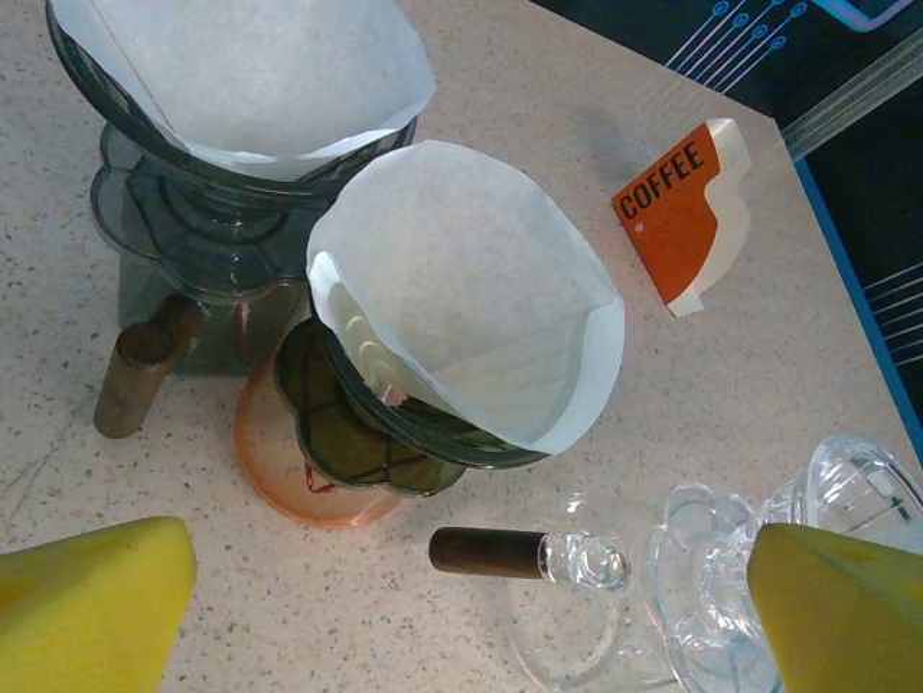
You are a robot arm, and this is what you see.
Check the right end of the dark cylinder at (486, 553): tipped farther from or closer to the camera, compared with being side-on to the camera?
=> closer
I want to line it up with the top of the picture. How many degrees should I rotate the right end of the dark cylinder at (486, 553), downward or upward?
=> turn it 3° up
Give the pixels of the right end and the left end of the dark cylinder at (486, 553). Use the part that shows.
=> (544, 556) and (428, 549)
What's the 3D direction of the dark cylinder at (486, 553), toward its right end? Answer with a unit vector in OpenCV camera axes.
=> (0.81, -0.16, -0.56)
